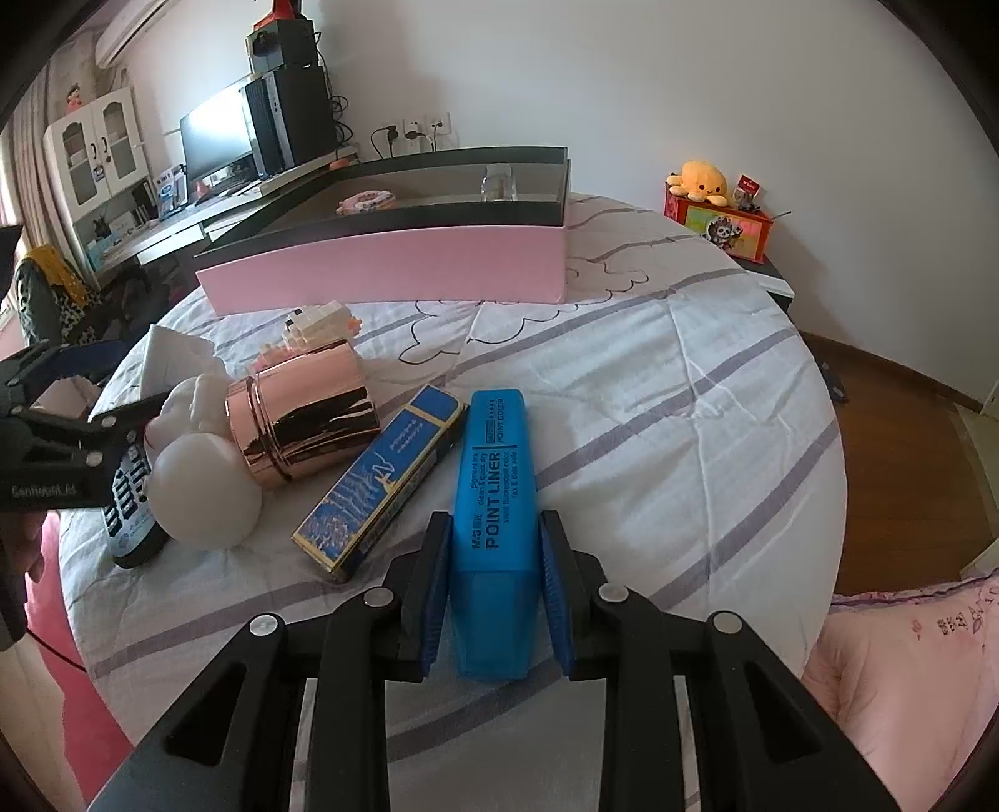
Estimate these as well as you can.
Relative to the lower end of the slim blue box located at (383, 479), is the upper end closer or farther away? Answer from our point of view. Farther away.
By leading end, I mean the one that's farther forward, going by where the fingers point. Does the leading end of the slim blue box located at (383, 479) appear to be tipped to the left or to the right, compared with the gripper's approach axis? Right.
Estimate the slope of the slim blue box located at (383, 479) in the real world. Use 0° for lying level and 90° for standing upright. 1 deg.
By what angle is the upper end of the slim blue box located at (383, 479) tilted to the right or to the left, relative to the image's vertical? Right by 39 deg.
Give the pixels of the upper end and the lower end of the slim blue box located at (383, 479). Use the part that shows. (452, 394) and (316, 565)
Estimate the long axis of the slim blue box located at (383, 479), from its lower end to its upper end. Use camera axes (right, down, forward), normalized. [0.49, -0.66, 0.57]
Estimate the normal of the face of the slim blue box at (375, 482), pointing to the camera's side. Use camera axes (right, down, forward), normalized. [0.02, -0.64, -0.77]
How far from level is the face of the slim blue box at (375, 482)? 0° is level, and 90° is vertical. 7 deg.
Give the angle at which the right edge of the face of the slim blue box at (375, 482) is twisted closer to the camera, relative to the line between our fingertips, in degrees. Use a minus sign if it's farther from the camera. 0
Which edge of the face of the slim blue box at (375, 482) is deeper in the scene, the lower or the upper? Upper.
